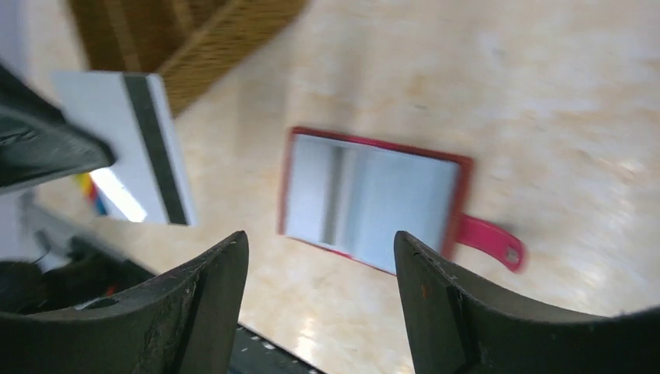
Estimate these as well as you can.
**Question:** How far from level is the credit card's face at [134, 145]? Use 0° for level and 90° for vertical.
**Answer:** 27 degrees.

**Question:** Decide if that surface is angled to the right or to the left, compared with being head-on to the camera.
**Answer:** To the left.

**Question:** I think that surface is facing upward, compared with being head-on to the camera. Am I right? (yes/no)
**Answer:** No.

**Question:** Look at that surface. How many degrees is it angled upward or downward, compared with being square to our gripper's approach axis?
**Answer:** Upward by 22 degrees.

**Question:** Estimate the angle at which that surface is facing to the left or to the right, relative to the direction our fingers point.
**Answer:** To the left by 10 degrees.

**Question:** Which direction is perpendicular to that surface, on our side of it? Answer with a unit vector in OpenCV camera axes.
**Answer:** x=-0.16, y=0.45, z=-0.88

